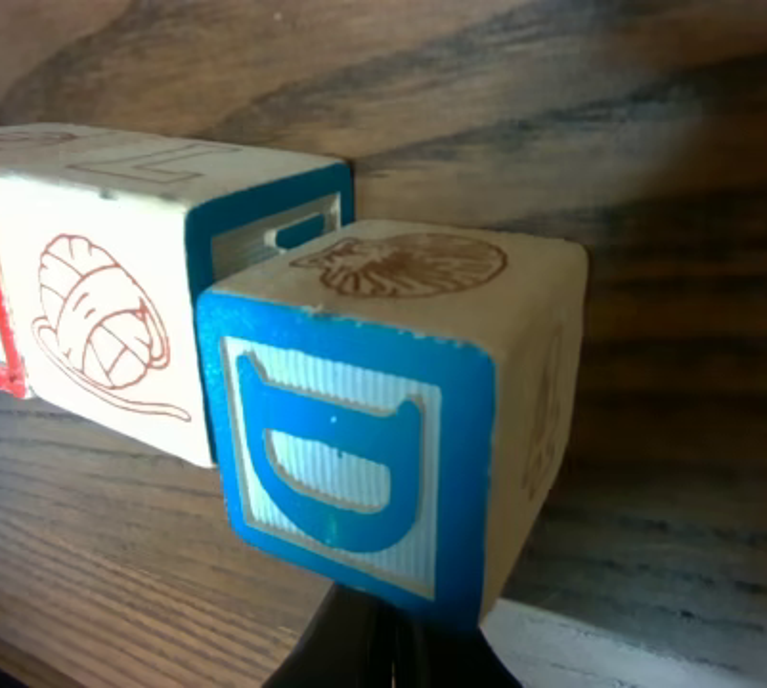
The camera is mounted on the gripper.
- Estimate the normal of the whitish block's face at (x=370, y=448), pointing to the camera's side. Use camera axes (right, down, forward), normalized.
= x=-0.45, y=0.36, z=-0.82
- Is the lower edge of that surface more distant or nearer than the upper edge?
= More distant.
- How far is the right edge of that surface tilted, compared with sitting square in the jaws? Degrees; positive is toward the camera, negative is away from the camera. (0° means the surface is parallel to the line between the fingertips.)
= 26
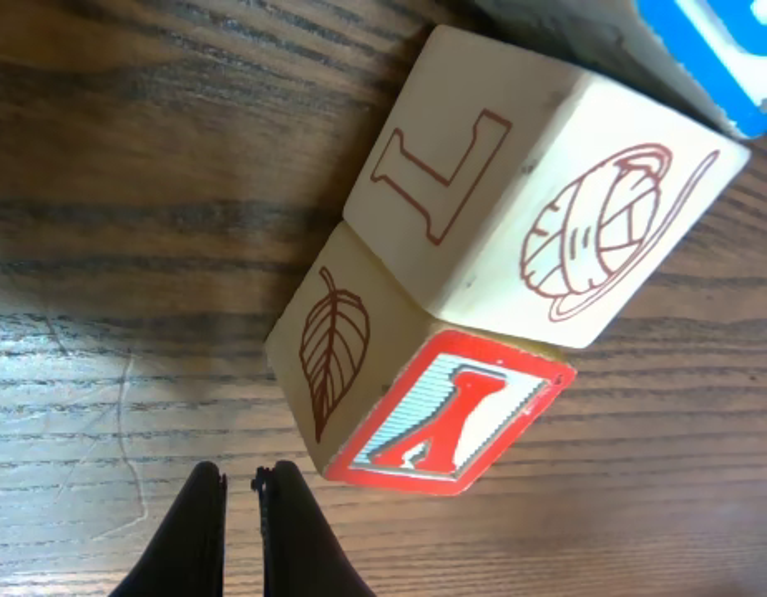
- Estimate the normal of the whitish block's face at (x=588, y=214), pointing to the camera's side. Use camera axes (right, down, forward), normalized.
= x=0.36, y=0.55, z=-0.75
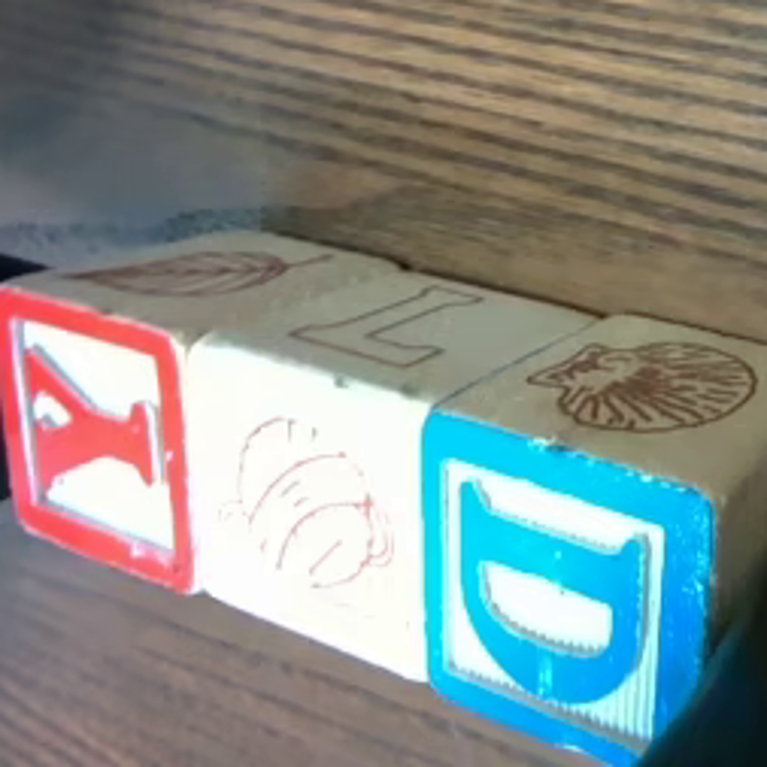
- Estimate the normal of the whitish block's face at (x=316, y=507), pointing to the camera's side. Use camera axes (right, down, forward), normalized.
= x=-0.71, y=0.29, z=-0.64
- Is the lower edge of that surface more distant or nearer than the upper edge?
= More distant.
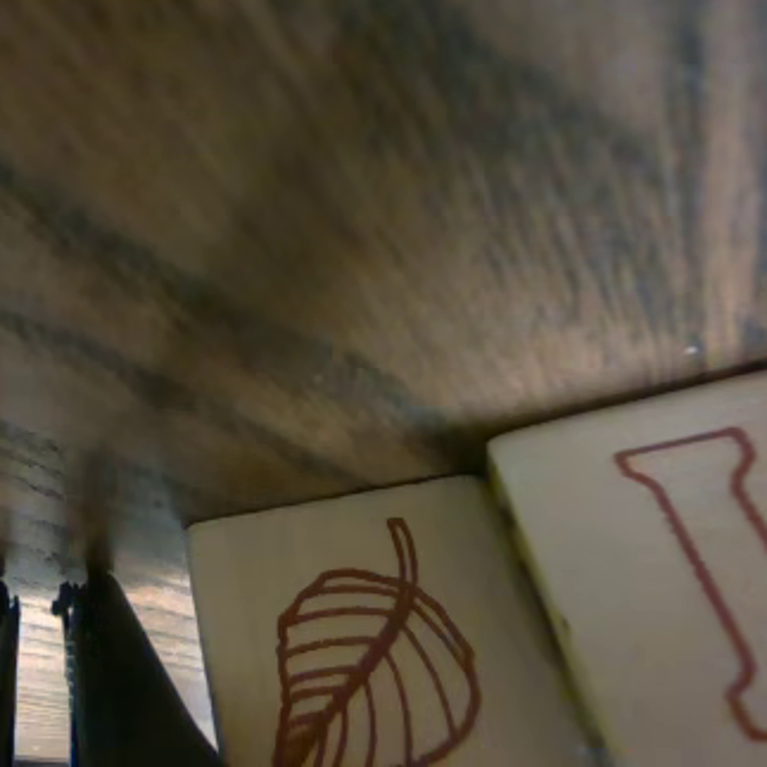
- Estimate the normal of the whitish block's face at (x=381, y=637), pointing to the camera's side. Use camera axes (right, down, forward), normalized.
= x=-0.01, y=-0.47, z=-0.88
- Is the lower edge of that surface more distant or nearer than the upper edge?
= Nearer.
